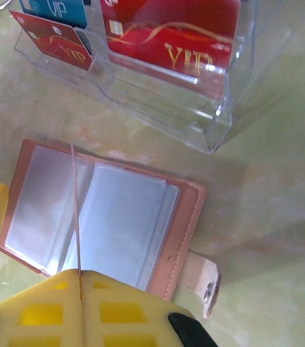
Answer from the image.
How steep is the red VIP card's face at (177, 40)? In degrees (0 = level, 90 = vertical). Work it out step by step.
Normal (right, down, forward): [-0.56, 0.68, -0.47]
Up: [-0.34, -0.19, -0.92]
Result: 60 degrees.

